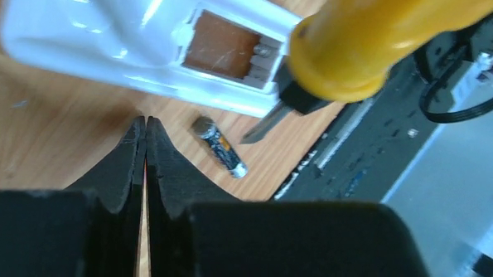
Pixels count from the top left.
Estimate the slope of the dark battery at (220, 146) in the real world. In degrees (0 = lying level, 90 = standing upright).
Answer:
3 deg
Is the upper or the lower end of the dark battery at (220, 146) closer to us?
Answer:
upper
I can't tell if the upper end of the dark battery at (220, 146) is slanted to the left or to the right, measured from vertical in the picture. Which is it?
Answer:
left
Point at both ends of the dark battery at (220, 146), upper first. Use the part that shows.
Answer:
(198, 118) and (243, 176)
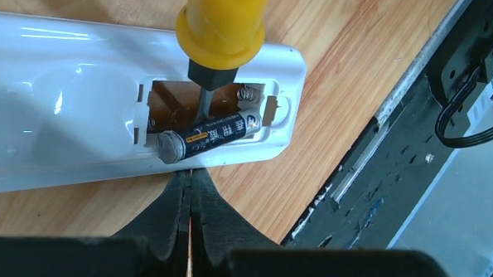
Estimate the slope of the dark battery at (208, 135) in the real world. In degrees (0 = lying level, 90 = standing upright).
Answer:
1 deg
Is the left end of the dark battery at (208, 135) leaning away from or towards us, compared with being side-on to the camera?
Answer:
towards
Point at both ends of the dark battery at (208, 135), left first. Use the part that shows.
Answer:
(157, 153) and (260, 117)
